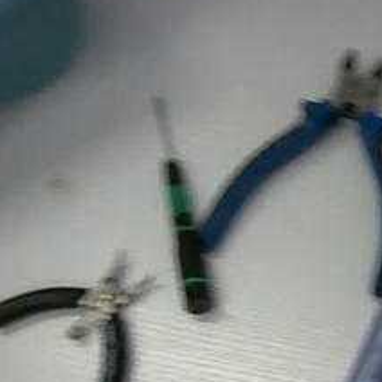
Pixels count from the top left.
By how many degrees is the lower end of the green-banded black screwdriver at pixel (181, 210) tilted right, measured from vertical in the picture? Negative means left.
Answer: 11
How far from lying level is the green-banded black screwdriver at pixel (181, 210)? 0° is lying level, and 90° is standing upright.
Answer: 7 degrees.
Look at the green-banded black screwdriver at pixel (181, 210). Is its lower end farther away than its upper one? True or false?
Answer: False.
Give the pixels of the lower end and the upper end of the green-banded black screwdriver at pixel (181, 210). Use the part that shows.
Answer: (202, 313) and (159, 97)
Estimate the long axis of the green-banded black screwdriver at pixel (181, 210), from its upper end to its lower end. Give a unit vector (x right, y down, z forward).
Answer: [0.14, 0.76, -0.64]
